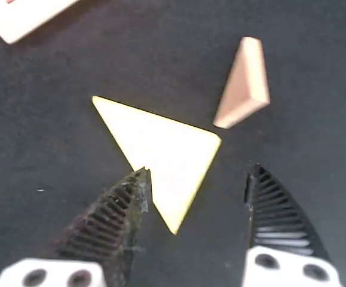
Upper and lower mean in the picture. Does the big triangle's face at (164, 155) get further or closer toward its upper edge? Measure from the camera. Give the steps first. Normal (right, down, forward): [0.25, 0.43, -0.86]
Result: closer
